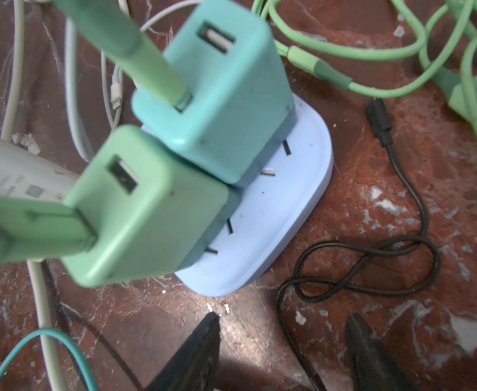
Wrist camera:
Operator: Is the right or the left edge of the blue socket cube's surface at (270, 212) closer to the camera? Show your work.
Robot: Normal (right, down, forward): (-0.36, -0.14, -0.92)
Result: right
